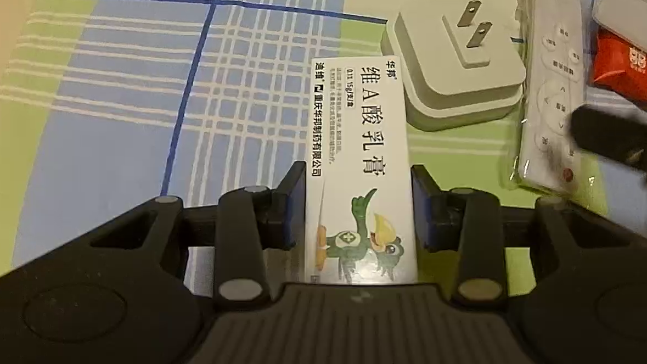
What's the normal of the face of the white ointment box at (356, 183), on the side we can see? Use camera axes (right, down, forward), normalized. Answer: [-0.10, -0.32, -0.94]
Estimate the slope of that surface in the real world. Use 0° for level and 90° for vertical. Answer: 10°
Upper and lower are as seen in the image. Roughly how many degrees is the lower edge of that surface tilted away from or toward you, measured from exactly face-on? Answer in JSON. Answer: {"direction": "toward", "degrees": 18}
